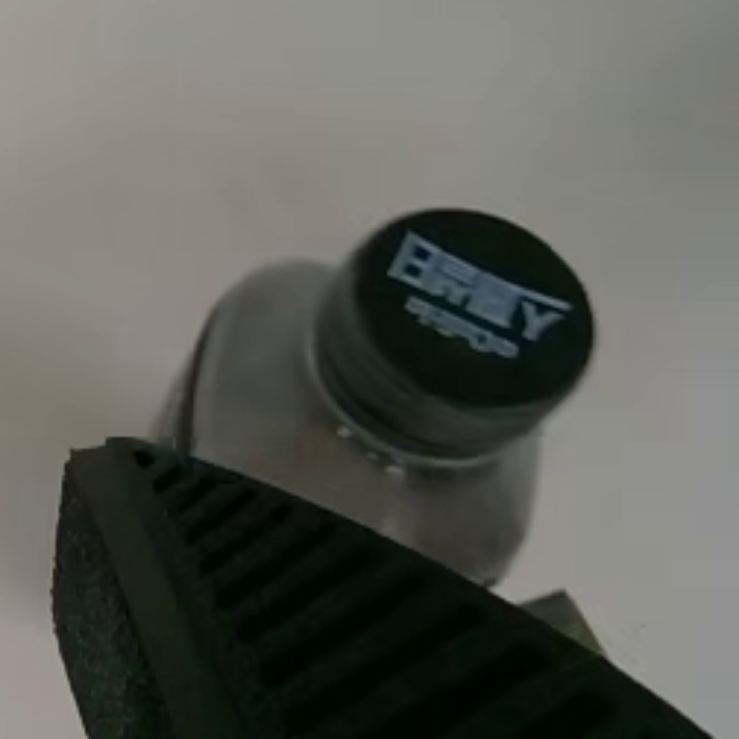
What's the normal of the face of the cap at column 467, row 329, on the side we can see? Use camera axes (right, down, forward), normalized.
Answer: [0.34, -0.42, -0.84]
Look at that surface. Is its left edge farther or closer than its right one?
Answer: Closer
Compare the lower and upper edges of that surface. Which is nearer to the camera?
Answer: Lower
